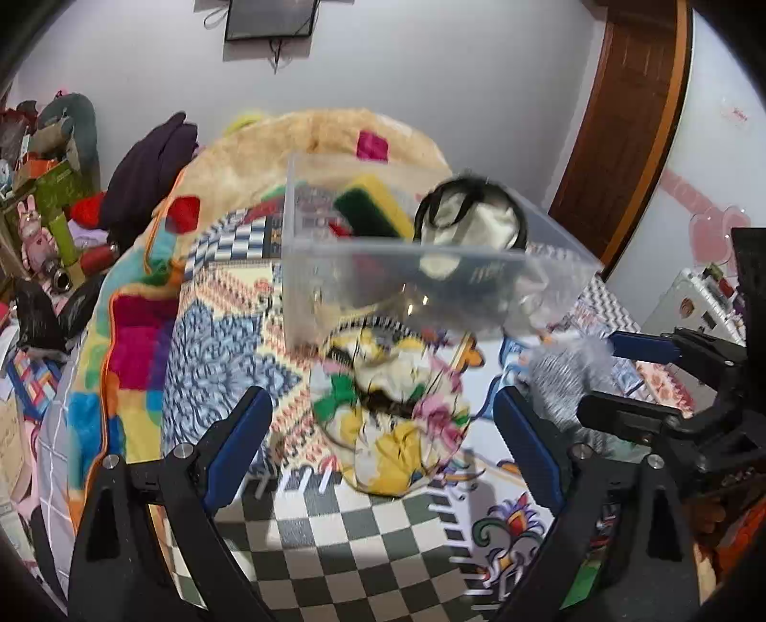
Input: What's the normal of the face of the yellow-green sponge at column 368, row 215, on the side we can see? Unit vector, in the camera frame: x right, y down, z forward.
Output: x=-0.09, y=0.55, z=-0.83
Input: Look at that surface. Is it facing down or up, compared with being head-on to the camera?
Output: down
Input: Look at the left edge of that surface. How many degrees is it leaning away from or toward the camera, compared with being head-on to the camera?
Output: away by 8 deg
